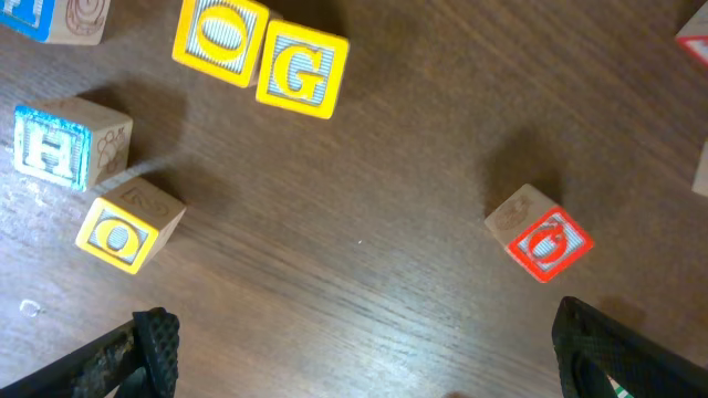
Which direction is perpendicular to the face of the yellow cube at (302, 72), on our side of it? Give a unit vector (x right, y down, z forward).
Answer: [-0.02, 0.38, -0.92]
